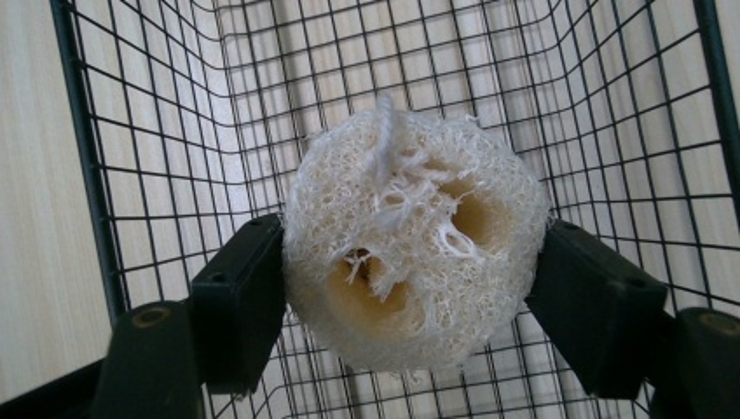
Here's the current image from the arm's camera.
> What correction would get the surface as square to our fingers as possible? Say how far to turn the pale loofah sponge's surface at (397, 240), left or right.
turn it 2° left
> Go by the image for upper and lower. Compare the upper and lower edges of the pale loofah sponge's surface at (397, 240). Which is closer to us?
upper
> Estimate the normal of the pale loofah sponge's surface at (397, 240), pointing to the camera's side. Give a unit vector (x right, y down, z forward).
(0.04, 0.24, -0.97)
